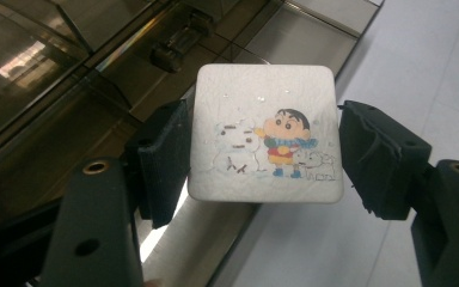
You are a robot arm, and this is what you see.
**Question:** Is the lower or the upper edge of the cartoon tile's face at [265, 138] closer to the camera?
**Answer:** lower

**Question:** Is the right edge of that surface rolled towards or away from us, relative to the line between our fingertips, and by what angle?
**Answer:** 1° towards

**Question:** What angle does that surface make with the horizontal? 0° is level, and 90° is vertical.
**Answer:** 10°

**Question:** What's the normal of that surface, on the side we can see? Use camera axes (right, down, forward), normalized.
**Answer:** [-0.09, -0.27, -0.96]

